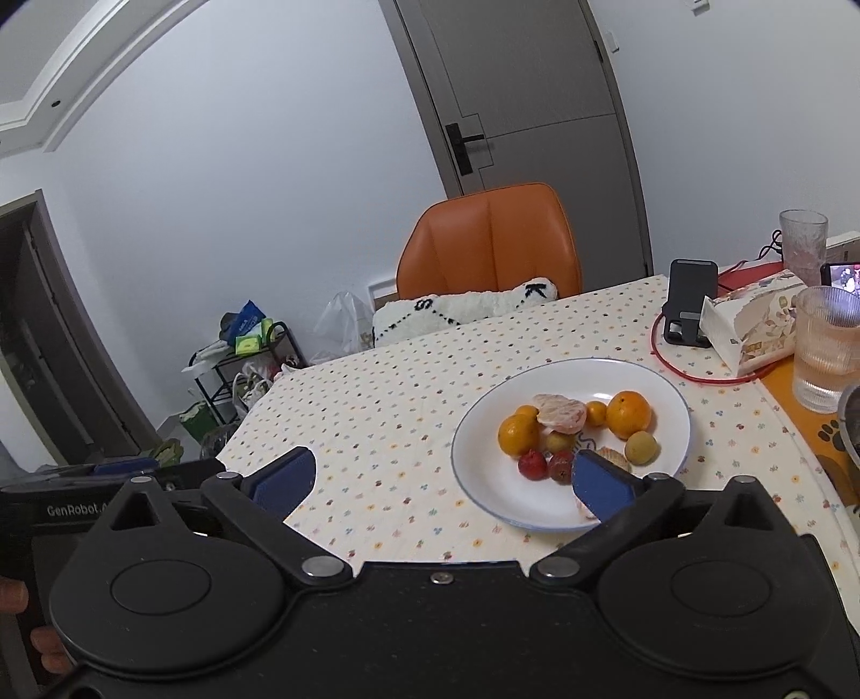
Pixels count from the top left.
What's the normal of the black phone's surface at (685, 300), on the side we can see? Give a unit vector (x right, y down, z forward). (-0.69, -0.28, -0.67)
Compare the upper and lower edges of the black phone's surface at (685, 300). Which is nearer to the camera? the lower edge
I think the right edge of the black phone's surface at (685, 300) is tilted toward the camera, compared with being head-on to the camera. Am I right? yes
